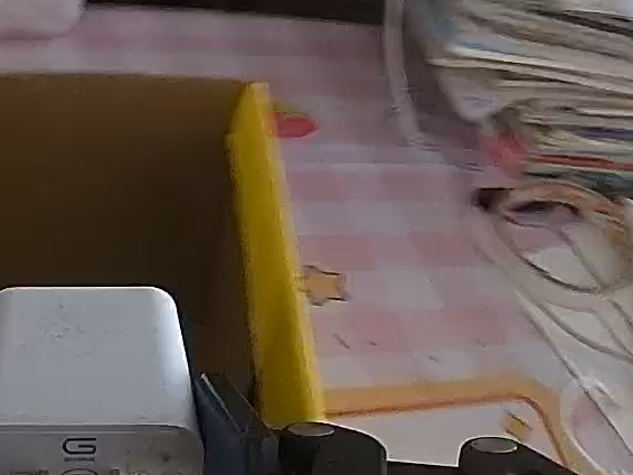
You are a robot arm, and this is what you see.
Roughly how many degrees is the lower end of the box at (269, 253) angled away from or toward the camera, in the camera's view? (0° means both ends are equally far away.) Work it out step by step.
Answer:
Ends: lower (294, 423); upper (239, 84)
Axis, upper to lower (right, down, forward): [0.16, 0.64, -0.75]
Result: 51 degrees toward
